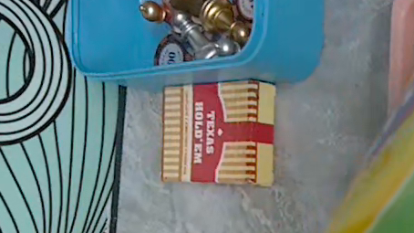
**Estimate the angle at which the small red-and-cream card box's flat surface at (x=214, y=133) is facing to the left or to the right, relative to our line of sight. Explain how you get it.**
Normal (right, down, forward): [-0.75, -0.06, -0.66]
Result: 48 degrees left

